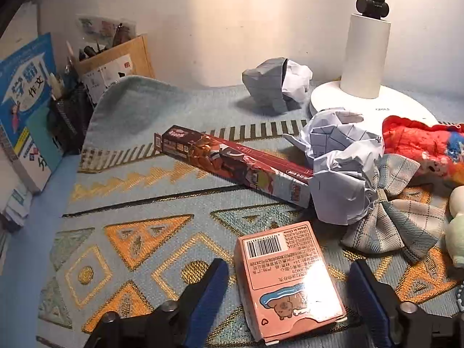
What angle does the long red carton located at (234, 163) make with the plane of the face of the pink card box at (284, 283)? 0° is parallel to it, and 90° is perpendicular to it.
2°

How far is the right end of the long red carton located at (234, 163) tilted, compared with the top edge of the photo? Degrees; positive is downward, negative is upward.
20

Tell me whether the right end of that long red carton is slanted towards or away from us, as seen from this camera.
Towards

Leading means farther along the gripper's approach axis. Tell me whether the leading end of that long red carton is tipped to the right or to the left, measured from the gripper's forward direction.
Left

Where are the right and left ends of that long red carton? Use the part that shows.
(313, 193) and (155, 135)

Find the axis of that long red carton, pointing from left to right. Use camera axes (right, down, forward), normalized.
(0.77, 0.31, -0.56)

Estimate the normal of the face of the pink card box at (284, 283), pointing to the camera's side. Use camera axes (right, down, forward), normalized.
(-0.16, -0.71, -0.68)

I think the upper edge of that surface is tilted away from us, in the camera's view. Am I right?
Yes

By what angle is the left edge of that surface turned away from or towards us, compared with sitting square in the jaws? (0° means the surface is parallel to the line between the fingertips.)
1° towards

